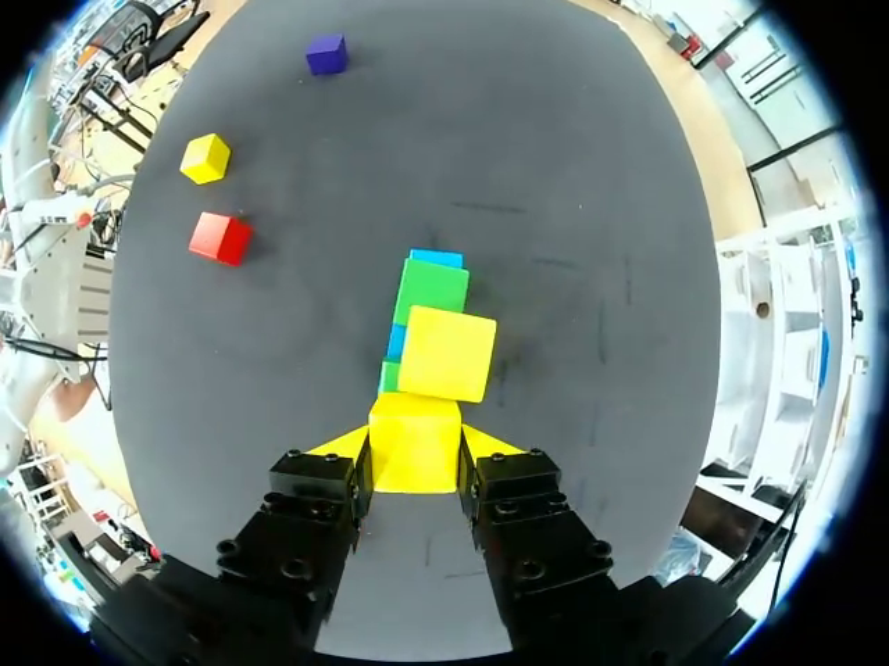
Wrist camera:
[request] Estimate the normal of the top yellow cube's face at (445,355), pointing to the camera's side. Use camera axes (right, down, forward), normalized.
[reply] x=0.12, y=0.03, z=-0.99
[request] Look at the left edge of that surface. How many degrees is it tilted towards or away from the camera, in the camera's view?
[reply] towards by 7 deg
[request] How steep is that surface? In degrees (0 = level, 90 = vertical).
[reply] 1 deg
